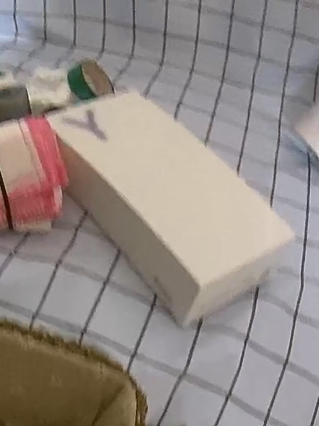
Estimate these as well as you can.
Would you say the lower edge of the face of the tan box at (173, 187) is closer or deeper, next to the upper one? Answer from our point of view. Closer
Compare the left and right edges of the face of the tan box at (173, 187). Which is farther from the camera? The right edge
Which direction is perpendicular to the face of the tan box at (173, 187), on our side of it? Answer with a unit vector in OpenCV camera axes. x=0.15, y=-0.66, z=-0.74
